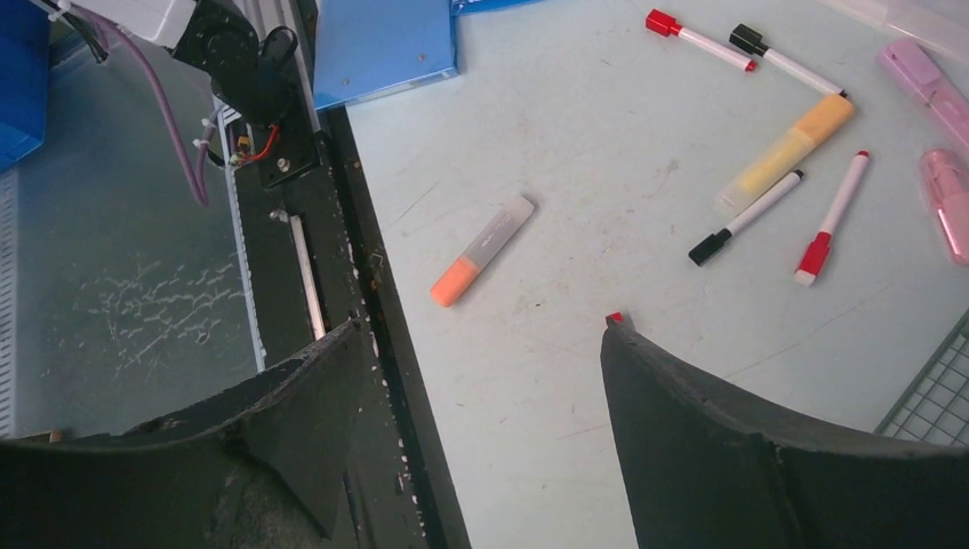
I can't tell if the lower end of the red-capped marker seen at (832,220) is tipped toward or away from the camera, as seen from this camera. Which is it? toward
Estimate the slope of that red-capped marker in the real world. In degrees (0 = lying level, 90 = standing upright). 4 degrees
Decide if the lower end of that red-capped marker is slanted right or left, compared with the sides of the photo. left
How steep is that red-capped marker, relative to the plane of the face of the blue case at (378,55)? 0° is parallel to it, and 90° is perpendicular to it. 2 degrees
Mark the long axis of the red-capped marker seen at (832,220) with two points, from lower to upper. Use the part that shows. (801,284) and (866,151)
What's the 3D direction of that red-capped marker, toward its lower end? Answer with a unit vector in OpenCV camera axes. [-0.51, 0.85, -0.14]
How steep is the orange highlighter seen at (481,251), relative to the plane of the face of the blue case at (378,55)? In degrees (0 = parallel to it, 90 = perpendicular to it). 3 degrees
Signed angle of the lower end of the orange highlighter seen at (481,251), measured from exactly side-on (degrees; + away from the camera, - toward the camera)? -6
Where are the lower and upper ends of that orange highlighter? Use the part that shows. (436,302) and (527,199)
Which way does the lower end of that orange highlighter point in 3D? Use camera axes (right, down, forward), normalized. [-0.66, 0.75, -0.07]
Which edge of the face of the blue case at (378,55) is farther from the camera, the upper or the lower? the upper edge
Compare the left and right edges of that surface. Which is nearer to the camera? the right edge
